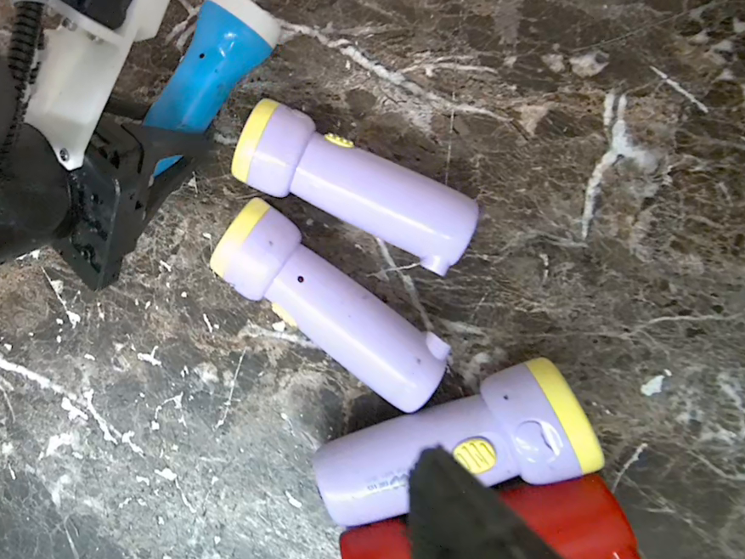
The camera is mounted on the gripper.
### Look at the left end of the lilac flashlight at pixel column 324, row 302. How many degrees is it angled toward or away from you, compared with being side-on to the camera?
Toward by 6°

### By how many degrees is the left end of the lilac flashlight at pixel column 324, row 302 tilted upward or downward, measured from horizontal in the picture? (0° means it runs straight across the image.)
Up by 38°

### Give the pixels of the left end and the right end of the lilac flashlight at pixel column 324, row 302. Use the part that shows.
column 228, row 227 and column 435, row 389

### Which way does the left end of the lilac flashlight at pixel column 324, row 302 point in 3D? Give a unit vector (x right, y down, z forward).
(-0.81, -0.58, -0.13)

